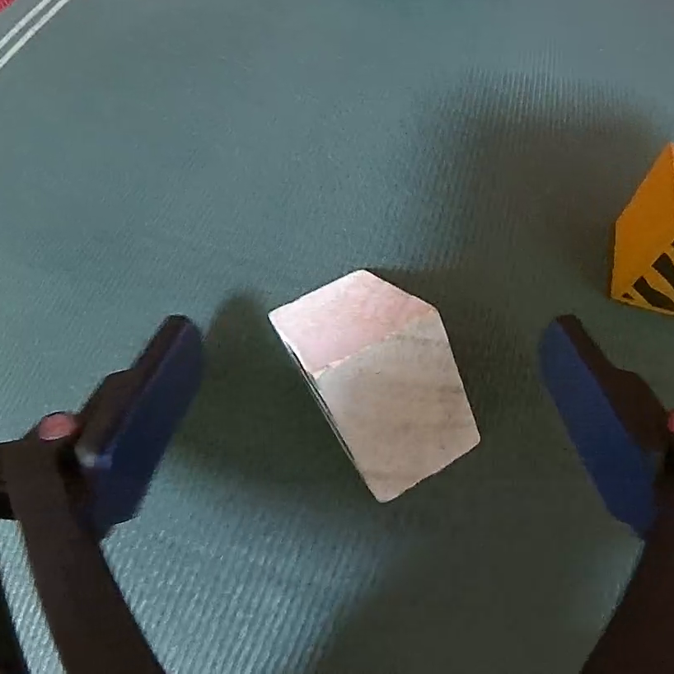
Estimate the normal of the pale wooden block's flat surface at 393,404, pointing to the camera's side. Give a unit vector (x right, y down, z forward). [0.30, 0.37, -0.88]
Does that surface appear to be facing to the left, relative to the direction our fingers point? No
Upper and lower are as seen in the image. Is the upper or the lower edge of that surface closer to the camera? Upper
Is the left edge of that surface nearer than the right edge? Yes
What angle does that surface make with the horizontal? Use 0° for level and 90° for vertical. 46°
